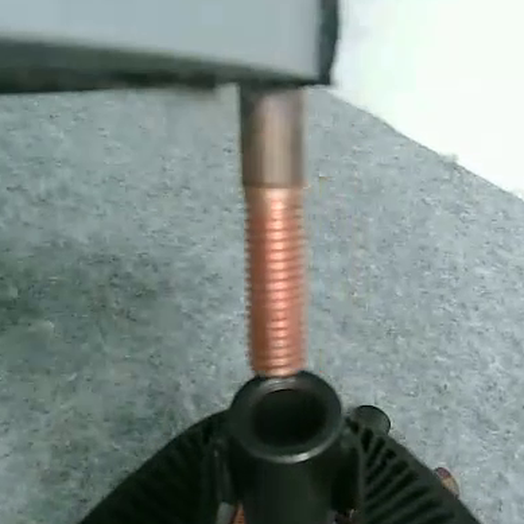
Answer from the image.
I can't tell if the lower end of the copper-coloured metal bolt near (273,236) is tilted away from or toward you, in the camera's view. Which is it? Away
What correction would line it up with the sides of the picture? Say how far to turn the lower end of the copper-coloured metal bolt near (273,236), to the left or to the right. Turn it 2° left
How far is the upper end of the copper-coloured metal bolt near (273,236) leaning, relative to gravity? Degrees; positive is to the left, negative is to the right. 13
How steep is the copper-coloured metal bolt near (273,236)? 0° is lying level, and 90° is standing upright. 64°
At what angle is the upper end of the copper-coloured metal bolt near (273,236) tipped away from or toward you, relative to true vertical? 24° away
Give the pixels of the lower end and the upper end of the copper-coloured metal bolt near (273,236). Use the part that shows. (278,375) and (268,88)
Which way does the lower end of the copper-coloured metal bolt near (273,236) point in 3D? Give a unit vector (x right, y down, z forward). [0.03, 0.98, 0.21]
